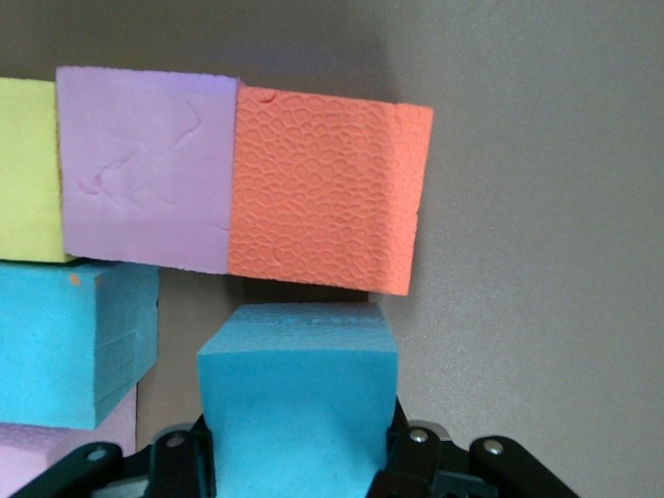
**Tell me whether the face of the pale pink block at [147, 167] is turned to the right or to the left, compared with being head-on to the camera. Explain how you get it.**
Normal (right, down, forward): [-0.11, 0.15, -0.98]
Result: Left.

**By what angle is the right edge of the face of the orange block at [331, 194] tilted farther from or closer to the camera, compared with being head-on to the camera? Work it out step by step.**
Normal (right, down, forward): [-0.11, 0.15, -0.98]
Result: Closer by 6 degrees.

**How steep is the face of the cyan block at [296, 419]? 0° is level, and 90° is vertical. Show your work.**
Normal (right, down, forward): [0.00, 0.15, -0.99]
Up: [-0.09, 0.16, -0.98]
Result: 5 degrees.

